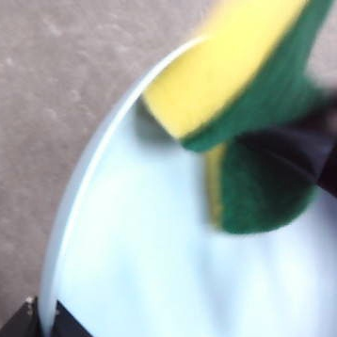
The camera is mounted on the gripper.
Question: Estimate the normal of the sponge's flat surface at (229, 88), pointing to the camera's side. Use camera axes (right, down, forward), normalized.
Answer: (0.53, 0.32, -0.79)

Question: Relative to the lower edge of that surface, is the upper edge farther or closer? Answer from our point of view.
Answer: Closer.

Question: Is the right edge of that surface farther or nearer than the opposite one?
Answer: Farther.

